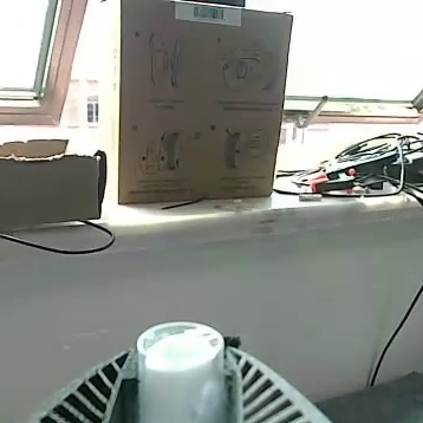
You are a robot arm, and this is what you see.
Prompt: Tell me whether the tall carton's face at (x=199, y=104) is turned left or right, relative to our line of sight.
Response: right

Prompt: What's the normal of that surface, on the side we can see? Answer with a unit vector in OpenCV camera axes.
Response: [0.48, 0.20, -0.85]

